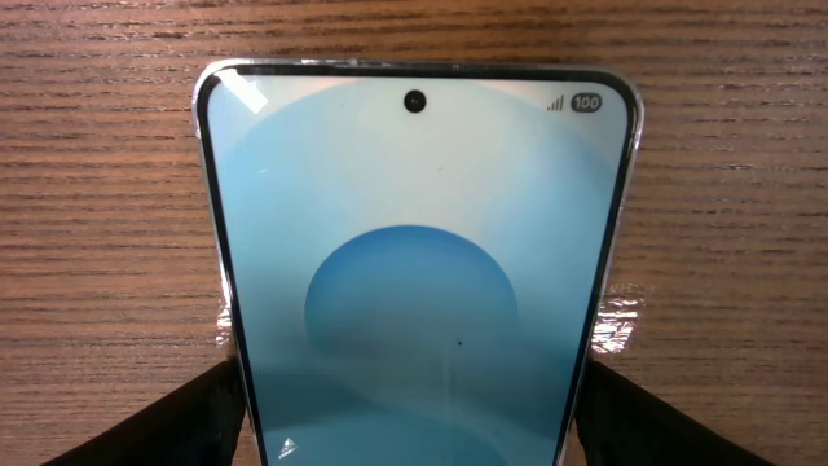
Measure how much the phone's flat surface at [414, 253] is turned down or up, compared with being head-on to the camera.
25° down.
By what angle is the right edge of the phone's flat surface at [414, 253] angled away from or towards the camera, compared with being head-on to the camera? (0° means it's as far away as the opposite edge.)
0°.
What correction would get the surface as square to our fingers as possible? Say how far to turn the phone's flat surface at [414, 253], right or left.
0°.
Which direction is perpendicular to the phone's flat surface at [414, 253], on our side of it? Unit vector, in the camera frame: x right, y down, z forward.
x=0.00, y=0.37, z=-0.93
